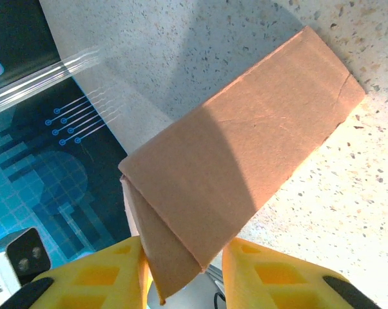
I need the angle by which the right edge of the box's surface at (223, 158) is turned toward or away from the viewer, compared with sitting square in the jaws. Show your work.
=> Normal (right, down, forward): (0.24, -0.21, -0.95)
Line between the fingertips: (1.00, -0.01, 0.03)
Result: 12 degrees away from the viewer
